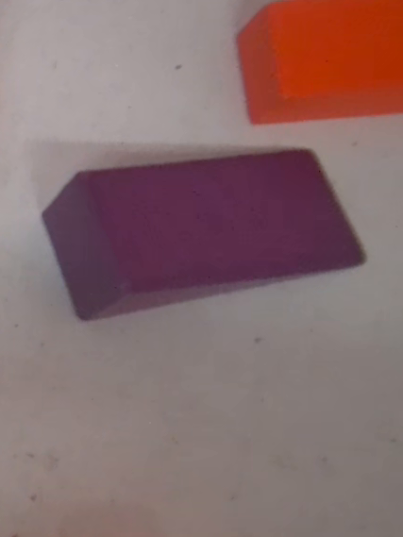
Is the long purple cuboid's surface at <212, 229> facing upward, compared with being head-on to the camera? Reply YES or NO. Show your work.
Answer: Normal (right, down, forward): [0.65, -0.30, -0.69]
Result: YES
